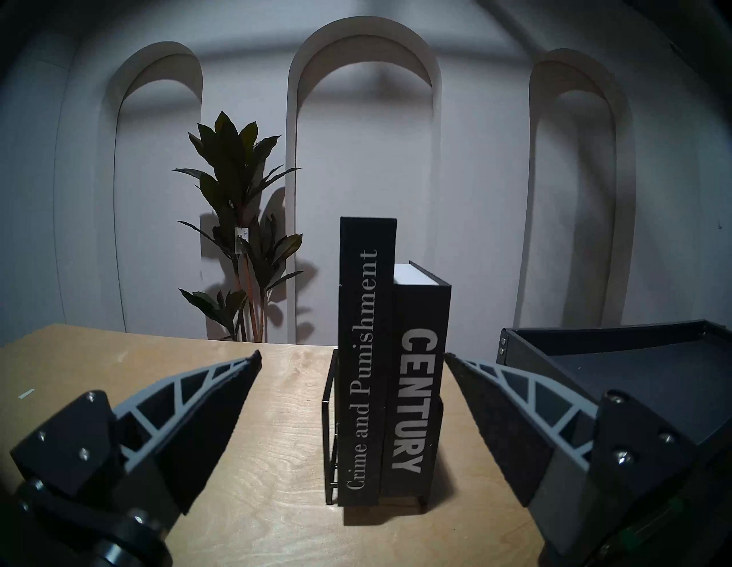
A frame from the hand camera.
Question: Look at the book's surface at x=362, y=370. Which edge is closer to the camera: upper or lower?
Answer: upper

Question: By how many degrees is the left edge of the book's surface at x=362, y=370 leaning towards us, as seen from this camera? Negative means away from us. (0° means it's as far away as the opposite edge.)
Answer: 3

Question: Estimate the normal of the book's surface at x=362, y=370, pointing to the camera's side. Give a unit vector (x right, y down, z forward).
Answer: x=0.06, y=0.20, z=-0.98

